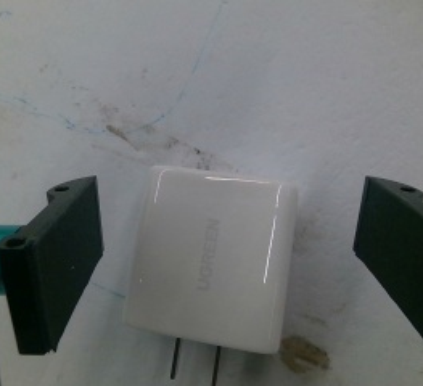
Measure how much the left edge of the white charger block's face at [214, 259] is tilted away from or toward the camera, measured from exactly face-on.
4° away.

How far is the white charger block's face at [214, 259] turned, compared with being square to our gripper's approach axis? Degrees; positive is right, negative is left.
-7

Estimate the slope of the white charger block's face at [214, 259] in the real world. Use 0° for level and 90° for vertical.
0°.

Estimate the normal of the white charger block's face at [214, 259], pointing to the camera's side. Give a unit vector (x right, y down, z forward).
[-0.07, -0.14, -0.99]

